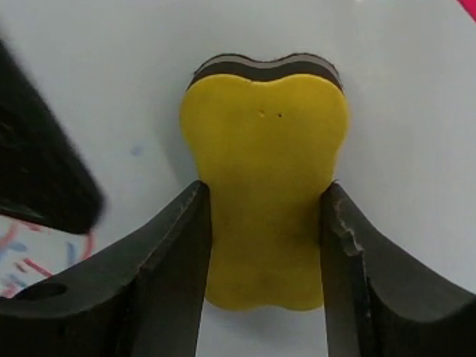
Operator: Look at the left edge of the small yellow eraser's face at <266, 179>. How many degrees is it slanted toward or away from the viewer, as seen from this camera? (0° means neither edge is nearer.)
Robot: 3° away.
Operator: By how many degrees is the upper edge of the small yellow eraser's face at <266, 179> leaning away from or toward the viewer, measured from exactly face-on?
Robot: 30° toward.
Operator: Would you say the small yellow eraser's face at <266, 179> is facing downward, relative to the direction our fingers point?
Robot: No.
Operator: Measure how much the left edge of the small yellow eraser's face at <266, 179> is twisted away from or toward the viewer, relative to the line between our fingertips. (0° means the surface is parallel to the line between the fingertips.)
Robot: 0°.
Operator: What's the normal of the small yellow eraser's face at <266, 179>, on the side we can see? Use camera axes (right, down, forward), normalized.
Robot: (-0.09, 0.50, -0.86)
